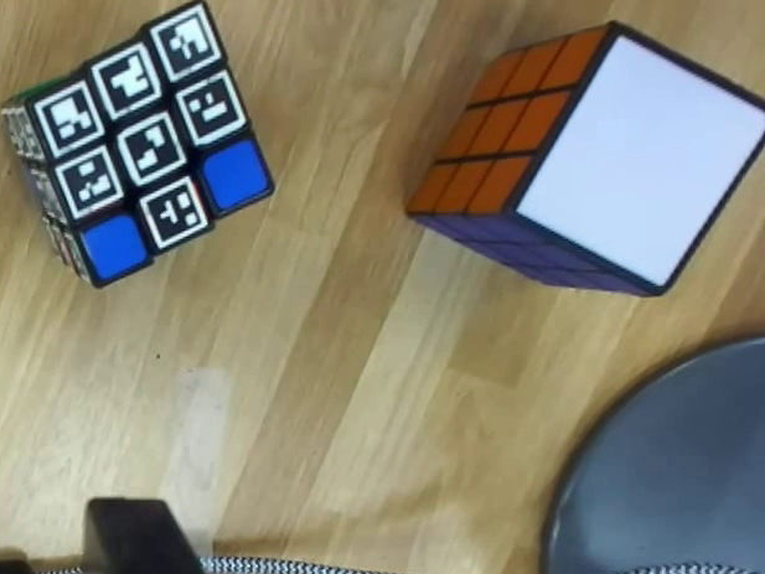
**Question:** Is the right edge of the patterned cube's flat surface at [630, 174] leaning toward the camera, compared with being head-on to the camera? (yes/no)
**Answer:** no

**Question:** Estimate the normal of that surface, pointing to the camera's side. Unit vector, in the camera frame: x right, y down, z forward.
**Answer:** x=0.43, y=0.07, z=-0.90

